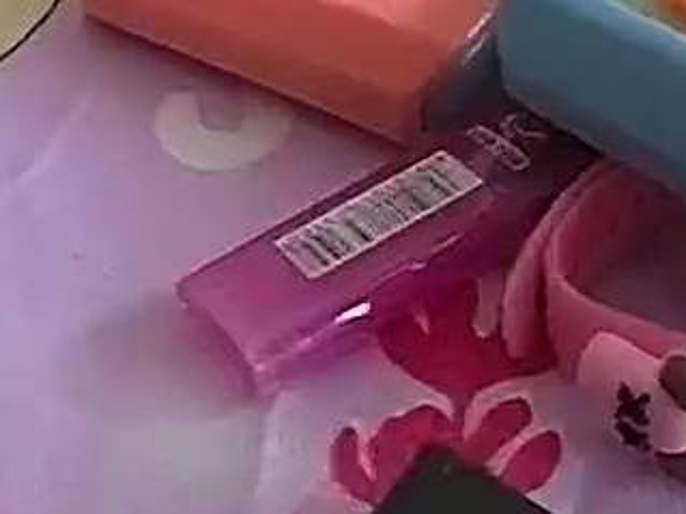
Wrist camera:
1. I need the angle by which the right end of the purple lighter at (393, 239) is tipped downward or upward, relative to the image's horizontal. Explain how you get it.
Ends: right (576, 129); left (210, 349)
Result: Up by 31°
